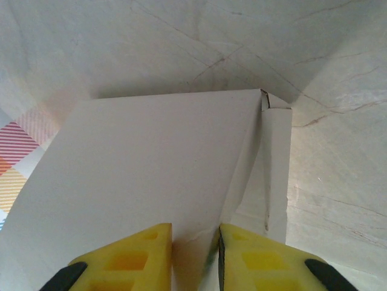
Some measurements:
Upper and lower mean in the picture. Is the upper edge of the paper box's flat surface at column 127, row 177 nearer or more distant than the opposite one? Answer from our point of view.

More distant.

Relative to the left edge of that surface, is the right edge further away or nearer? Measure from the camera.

Nearer.

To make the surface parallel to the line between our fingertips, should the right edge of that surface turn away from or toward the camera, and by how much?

Turn it 30 deg away from the camera.

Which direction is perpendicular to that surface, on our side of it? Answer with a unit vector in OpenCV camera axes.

(-0.50, -0.46, -0.73)

